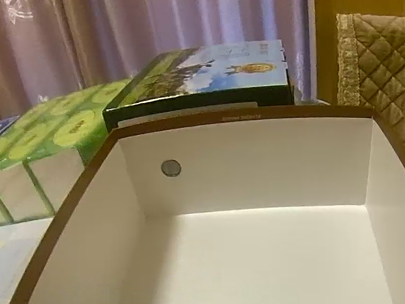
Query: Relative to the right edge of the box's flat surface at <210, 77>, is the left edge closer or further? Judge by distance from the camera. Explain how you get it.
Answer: Normal (right, down, forward): [-0.19, -0.87, -0.46]
Result: further
